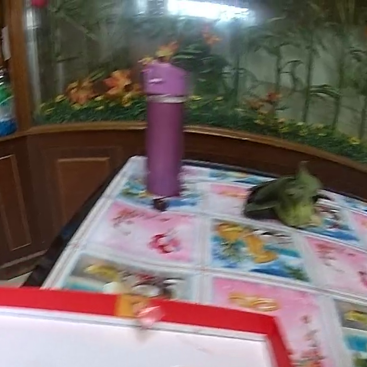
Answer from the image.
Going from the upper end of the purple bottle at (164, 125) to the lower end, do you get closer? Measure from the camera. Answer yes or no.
No
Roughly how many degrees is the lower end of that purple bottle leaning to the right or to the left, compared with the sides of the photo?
1° left
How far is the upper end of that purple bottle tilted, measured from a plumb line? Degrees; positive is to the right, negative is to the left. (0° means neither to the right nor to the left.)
-3
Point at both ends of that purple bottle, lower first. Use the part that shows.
(162, 198) and (165, 53)
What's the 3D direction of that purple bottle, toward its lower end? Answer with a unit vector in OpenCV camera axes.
(-0.08, 0.94, 0.34)
